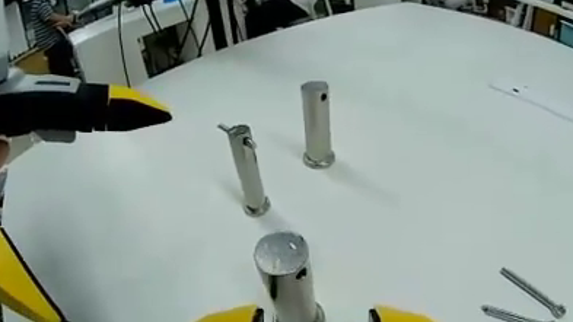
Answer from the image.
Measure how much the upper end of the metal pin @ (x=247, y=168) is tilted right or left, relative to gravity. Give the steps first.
Ends: upper (x=236, y=120); lower (x=259, y=215)
Axis, lower to upper (right, down, forward): (-0.11, -0.79, -0.61)
Up: (-0.11, -0.79, -0.60)
Result: 0 degrees
